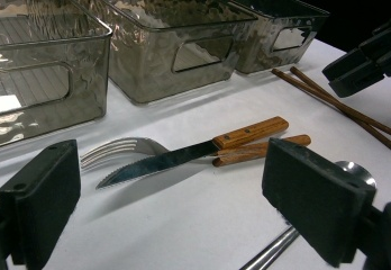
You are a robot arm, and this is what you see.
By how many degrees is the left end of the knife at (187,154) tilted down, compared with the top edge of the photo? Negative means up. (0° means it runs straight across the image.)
18
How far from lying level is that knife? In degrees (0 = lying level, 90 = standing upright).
2 degrees
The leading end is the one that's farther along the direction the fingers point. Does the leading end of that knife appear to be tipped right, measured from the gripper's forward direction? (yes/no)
Yes
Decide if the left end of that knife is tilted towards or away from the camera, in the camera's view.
Towards
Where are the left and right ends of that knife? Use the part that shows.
(95,183) and (287,121)
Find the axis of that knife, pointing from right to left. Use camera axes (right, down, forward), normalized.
[-0.75, 0.21, -0.62]
